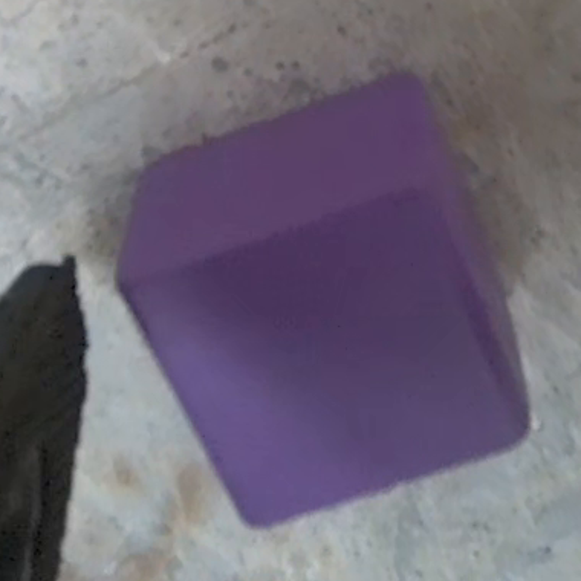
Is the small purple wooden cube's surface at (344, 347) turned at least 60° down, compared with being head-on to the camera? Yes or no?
no

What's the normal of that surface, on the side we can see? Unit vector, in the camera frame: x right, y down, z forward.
x=-0.06, y=0.67, z=-0.74

